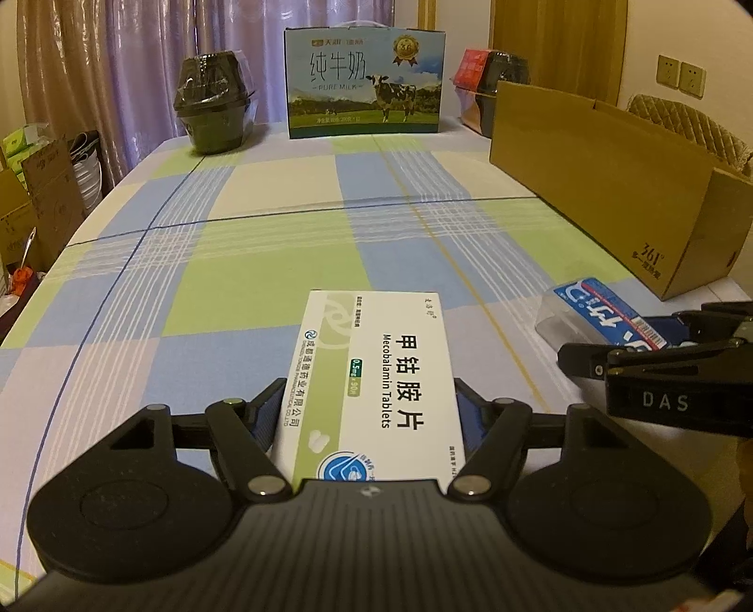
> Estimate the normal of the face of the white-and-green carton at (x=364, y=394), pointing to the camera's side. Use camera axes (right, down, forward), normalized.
x=0.02, y=-0.77, z=-0.64
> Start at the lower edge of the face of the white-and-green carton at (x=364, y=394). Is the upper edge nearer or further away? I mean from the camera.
Further away
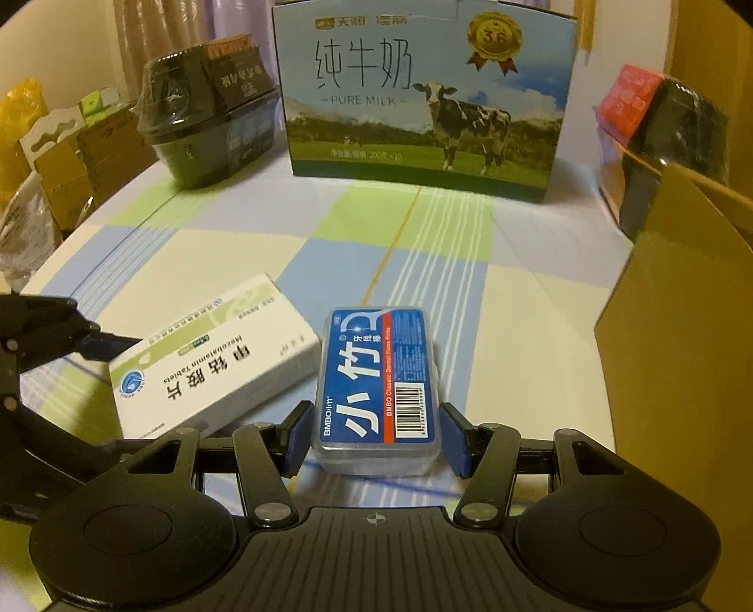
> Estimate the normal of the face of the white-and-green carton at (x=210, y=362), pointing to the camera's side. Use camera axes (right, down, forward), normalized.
x=0.01, y=-0.70, z=-0.71
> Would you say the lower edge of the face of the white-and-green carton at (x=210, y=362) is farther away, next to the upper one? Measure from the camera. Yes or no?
No
